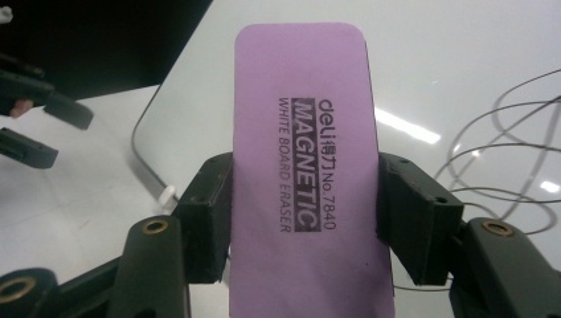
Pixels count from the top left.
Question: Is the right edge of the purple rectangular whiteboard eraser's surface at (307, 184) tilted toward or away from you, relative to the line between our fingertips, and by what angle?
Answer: toward by 2 degrees

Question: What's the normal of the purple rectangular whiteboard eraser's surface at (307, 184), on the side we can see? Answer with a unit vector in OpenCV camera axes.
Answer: (-0.03, -0.19, -0.98)

